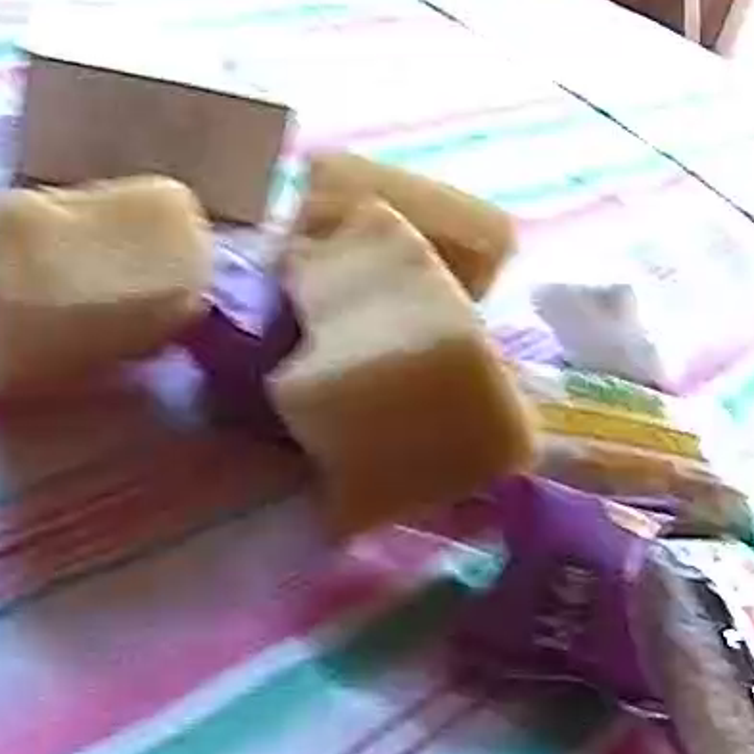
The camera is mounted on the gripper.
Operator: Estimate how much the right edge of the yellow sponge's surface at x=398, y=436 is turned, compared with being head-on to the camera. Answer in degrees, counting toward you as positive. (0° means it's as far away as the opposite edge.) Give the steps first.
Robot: Normal (right, down, forward): [0.02, 0.37, -0.93]
Result: -2
